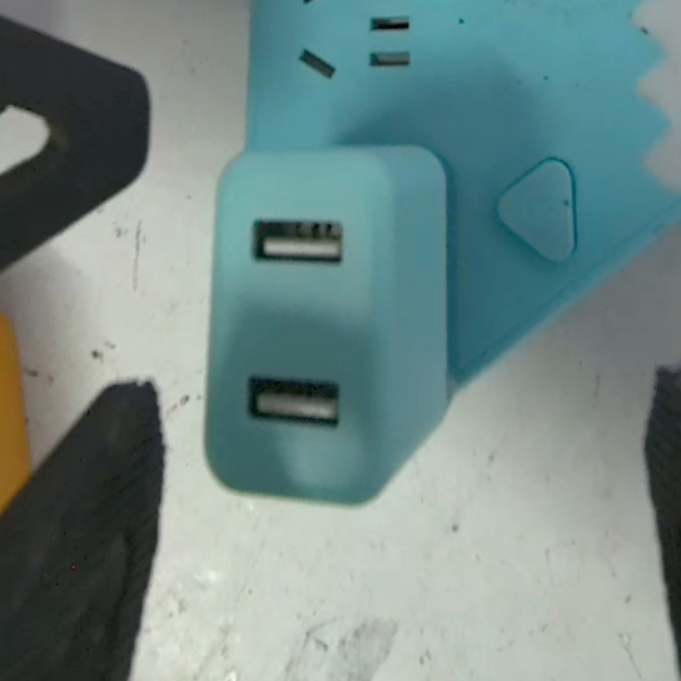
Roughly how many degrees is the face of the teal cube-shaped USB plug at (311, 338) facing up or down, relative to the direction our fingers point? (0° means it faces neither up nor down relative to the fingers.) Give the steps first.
Normal (right, down, forward): (-0.23, 0.18, -0.96)
Fingers: (0.04, -0.78, 0.63)
Result: 40° up
